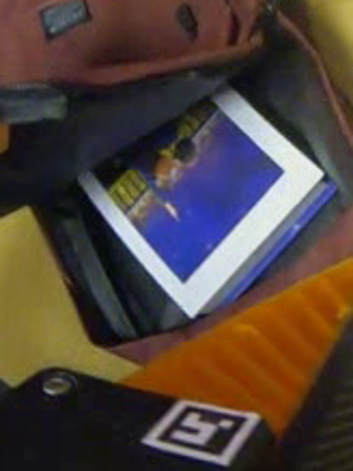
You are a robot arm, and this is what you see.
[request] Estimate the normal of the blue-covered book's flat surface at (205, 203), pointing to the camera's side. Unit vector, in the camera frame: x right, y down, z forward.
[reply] x=-0.59, y=-0.04, z=-0.81
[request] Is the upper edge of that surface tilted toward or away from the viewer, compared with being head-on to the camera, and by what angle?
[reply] Away by 6°
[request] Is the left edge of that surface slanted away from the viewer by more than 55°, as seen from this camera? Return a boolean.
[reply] False
